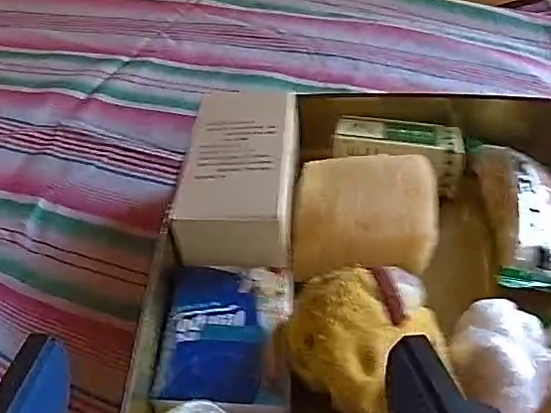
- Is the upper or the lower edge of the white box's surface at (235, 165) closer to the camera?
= Lower
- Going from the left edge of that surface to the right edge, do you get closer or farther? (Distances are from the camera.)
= Closer
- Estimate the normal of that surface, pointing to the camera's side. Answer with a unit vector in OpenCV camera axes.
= (-0.11, -0.71, -0.70)
